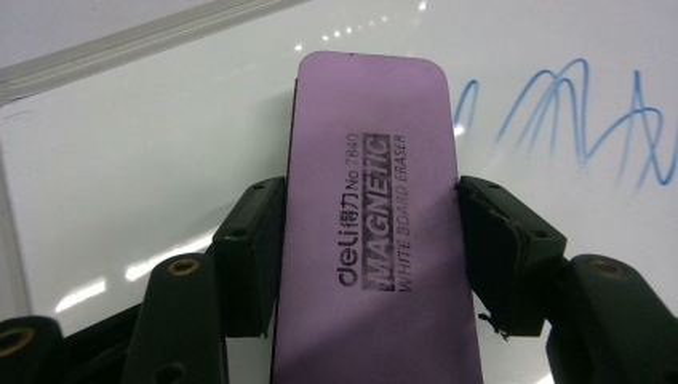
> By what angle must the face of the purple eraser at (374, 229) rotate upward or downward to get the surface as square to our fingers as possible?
turn it 39° down
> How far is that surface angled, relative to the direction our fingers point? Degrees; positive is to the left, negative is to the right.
-5
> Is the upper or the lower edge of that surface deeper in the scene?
upper
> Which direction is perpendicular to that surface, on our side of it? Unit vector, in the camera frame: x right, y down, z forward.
(0.07, -0.36, -0.93)
